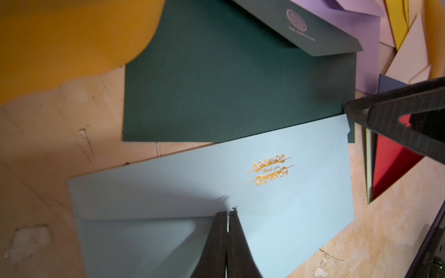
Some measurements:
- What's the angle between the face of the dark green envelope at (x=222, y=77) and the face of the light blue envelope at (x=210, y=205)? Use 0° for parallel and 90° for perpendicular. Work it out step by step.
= Normal (right, down, forward): [0.44, 0.06, -0.90]
Other normal: [0.44, 0.05, -0.90]
Result: 1 deg
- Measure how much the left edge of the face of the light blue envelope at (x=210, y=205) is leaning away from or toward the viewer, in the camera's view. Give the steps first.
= Normal (right, down, forward): [0.44, 0.05, -0.90]
Result: 24 deg toward the viewer
